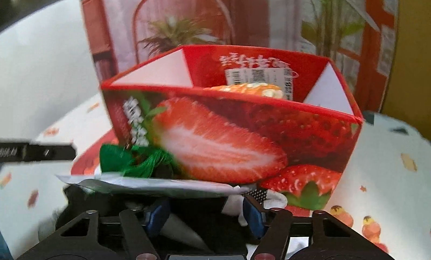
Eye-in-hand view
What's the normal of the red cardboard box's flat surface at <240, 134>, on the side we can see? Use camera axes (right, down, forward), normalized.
(-0.39, 0.53, -0.76)
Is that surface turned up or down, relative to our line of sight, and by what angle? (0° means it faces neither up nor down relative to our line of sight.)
34 degrees down
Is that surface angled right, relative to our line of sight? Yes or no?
No
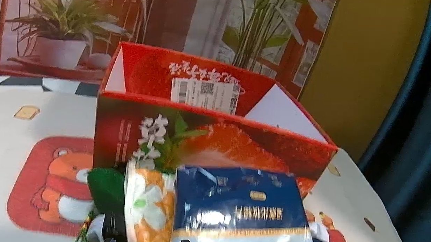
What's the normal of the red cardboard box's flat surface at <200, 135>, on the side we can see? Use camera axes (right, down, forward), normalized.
(0.20, 0.48, -0.86)
